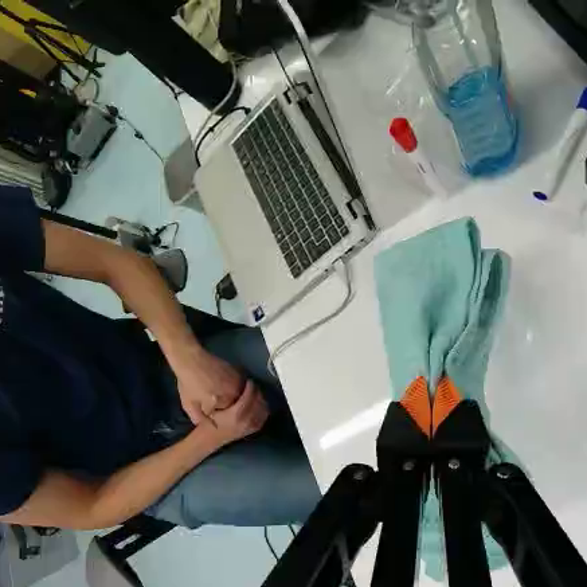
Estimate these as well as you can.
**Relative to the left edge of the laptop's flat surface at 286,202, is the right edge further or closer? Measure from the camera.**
closer

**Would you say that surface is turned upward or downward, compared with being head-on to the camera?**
up

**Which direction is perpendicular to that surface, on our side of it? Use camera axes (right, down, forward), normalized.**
x=-0.68, y=-0.21, z=-0.70

